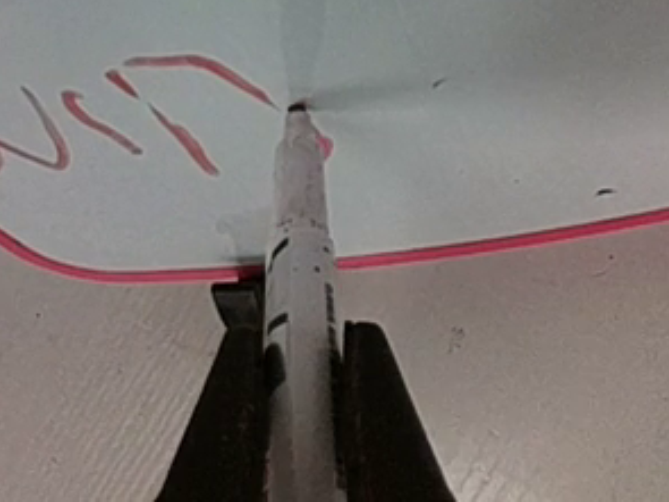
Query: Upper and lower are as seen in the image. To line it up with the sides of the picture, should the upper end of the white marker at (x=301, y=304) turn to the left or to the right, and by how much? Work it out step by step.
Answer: Ends: upper (x=300, y=107); lower (x=302, y=501)
Result: 0°
